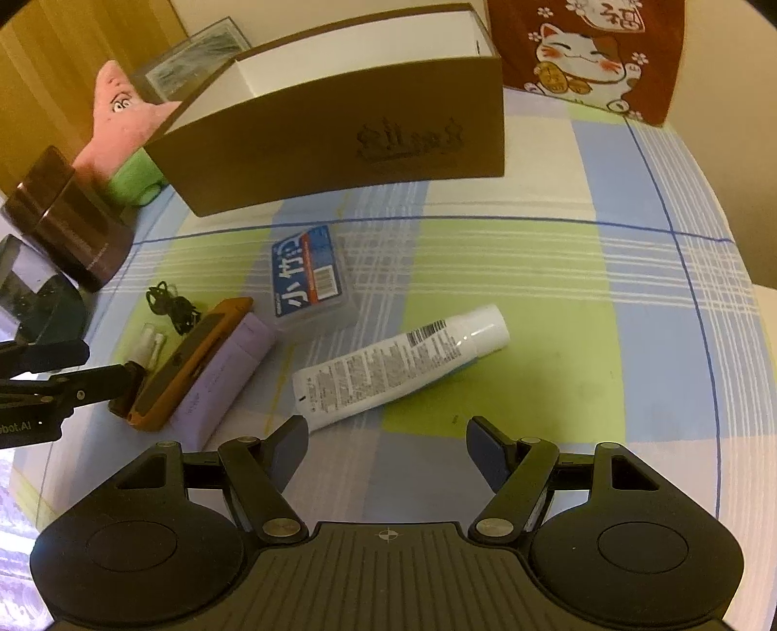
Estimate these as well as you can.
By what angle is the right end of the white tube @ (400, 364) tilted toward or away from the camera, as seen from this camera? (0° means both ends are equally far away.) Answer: 18° toward the camera
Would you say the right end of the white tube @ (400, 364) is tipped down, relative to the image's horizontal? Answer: Nope
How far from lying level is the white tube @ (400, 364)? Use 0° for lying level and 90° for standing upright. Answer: 13°
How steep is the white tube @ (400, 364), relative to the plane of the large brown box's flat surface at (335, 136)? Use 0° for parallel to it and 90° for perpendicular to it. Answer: 18°
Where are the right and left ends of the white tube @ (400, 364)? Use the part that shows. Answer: (504, 322) and (295, 405)
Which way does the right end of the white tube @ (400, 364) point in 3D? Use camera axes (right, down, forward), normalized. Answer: [0.88, -0.39, -0.26]
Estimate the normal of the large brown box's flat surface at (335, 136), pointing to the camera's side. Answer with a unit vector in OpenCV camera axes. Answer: [-0.09, 0.88, -0.47]
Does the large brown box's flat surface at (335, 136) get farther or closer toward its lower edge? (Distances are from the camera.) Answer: Farther
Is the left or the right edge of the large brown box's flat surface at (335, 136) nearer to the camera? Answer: The right edge
